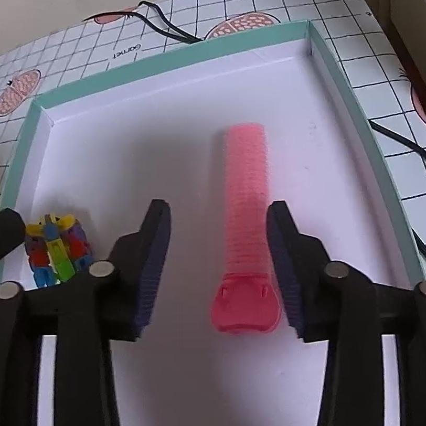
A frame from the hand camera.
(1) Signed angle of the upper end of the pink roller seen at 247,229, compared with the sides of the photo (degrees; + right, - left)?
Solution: 0
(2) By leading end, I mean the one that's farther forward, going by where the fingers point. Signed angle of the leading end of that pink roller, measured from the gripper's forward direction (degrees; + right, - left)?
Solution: 3
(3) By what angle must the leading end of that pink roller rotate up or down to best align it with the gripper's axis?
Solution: Turn it 33 deg down
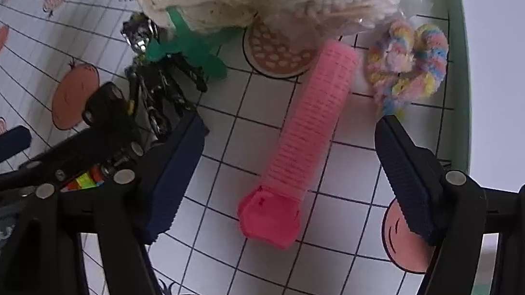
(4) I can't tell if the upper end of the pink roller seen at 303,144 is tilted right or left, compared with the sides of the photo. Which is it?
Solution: Right
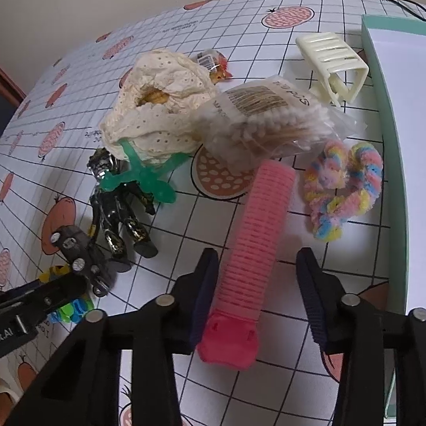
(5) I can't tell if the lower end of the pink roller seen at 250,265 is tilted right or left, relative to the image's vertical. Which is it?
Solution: Left
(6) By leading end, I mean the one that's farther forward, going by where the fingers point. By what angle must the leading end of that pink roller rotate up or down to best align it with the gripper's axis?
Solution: Turn it 52 deg down
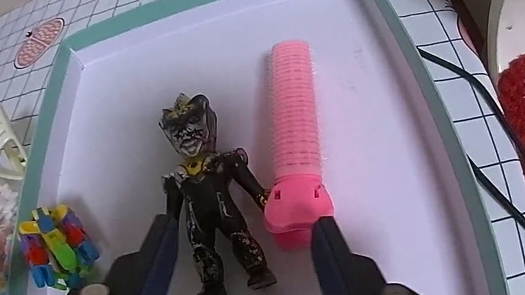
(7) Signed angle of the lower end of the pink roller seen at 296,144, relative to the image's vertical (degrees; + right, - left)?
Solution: 2
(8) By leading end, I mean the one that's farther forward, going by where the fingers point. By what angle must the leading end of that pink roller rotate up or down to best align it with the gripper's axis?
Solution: Turn it 41 deg down
